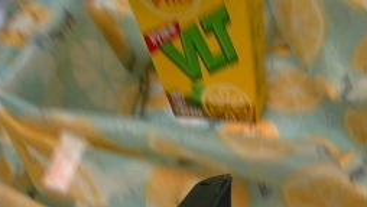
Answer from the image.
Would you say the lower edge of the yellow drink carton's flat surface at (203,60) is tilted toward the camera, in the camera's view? no
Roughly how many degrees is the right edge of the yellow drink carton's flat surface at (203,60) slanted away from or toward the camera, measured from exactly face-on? 14° toward
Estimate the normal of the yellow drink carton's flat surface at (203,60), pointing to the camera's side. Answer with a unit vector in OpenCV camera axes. x=-0.23, y=0.65, z=-0.72
